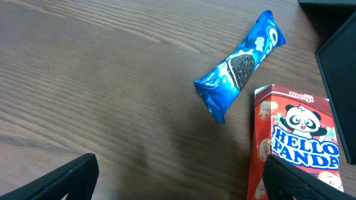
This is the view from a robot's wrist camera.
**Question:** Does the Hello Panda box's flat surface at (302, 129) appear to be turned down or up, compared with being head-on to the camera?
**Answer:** Up.

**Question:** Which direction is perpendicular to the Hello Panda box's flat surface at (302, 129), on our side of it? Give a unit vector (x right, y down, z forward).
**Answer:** (-0.01, -0.55, -0.83)

